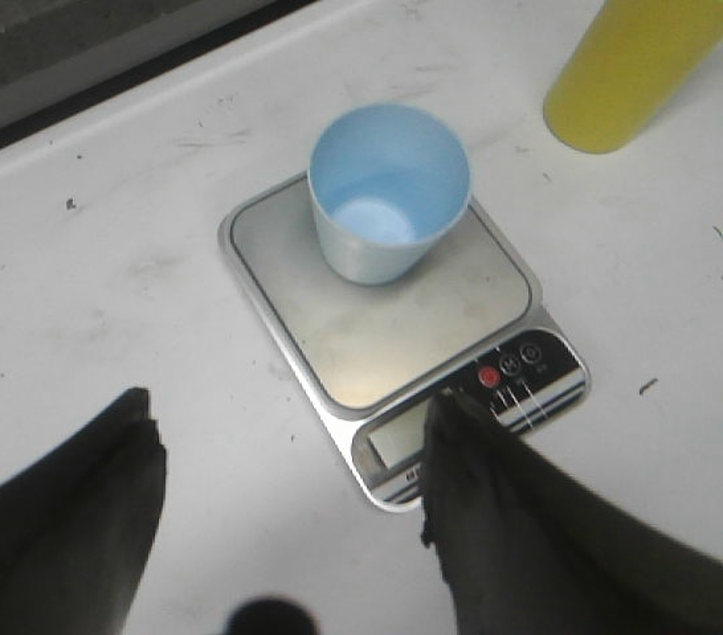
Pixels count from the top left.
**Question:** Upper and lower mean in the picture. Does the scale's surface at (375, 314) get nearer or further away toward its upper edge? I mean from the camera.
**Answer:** Further away

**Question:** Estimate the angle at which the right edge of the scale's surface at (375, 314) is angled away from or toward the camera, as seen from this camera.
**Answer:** Away from the camera by 8°

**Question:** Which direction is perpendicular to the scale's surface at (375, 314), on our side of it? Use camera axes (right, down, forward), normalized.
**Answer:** x=0.11, y=-0.27, z=-0.96

